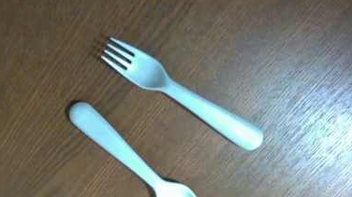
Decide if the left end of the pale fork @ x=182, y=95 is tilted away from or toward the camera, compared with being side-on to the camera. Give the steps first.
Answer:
Ends: left x=106, y=46; right x=260, y=144
Axis, right to left (right, down, forward): x=-0.82, y=-0.52, z=-0.22
Result: Toward the camera
